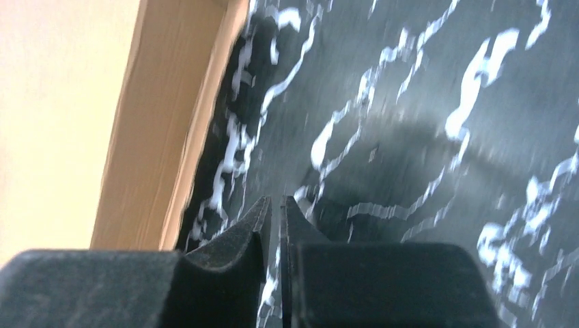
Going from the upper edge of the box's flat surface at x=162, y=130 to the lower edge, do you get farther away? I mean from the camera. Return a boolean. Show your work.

Normal (right, down, forward): x=0.81, y=0.38, z=-0.44
Result: True

